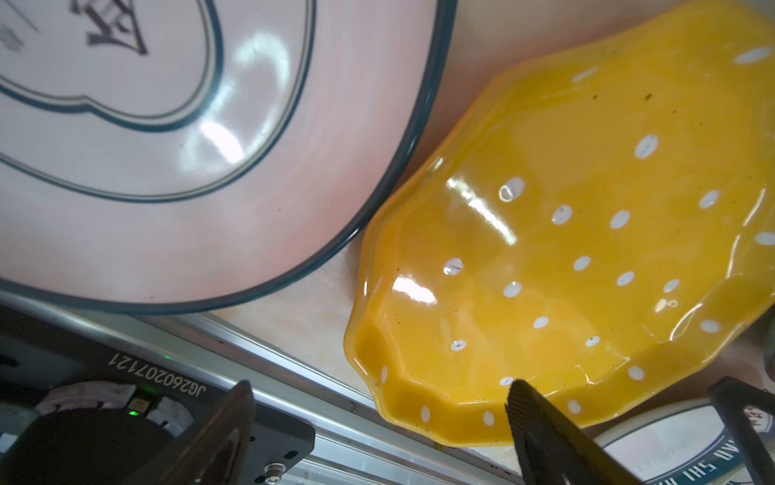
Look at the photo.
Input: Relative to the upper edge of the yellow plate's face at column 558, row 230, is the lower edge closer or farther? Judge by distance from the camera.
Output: Farther
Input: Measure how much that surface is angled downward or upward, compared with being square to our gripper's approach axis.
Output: Down by 3 deg
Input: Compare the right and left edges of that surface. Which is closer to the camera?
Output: Left
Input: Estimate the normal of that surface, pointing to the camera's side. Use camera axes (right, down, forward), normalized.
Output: [0.12, 0.50, -0.86]
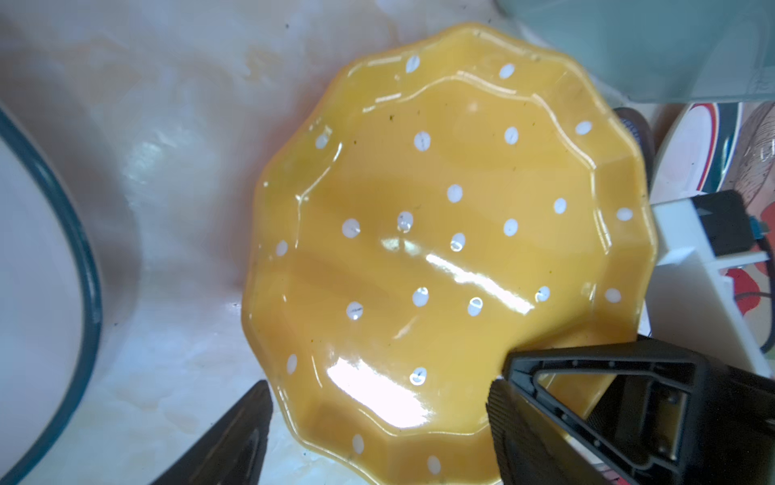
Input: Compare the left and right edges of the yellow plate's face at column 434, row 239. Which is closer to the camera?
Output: Left
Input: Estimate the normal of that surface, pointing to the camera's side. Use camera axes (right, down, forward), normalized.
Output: [0.21, 0.16, -0.96]
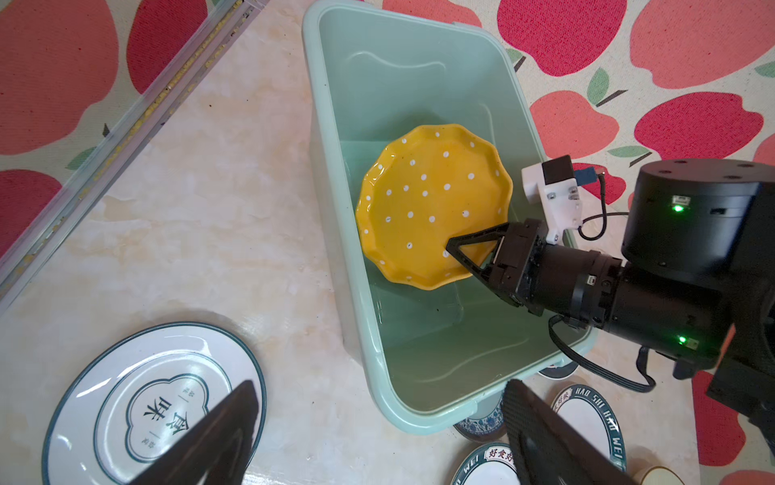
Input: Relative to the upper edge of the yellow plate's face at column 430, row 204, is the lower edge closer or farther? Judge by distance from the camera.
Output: Closer
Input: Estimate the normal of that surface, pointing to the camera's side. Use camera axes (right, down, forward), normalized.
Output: [-0.33, -0.08, -0.94]
